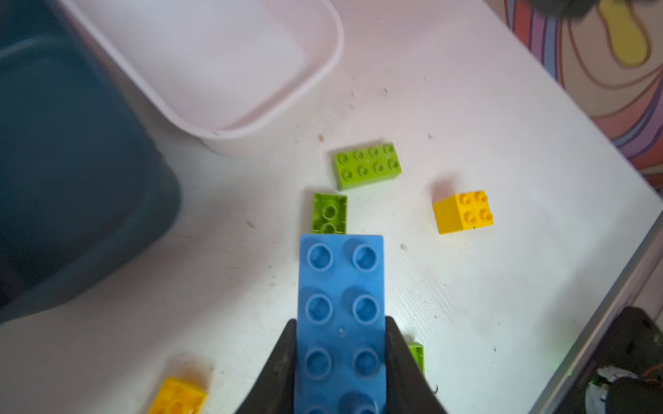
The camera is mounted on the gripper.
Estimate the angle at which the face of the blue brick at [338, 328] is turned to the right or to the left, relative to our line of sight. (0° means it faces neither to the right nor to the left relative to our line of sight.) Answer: 2 degrees right
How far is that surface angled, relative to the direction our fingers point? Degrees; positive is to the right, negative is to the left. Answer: 0
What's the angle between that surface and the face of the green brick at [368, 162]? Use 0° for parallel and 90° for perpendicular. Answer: 8 degrees
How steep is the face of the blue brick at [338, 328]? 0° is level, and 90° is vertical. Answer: 9 degrees
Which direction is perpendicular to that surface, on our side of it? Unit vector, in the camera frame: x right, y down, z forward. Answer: x=0.00, y=-0.15, z=-0.99
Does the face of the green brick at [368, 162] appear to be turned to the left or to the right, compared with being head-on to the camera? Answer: right
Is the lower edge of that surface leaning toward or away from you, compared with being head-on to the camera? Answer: toward
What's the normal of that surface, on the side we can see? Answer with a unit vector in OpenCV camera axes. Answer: x=0.12, y=-0.21, z=-0.97
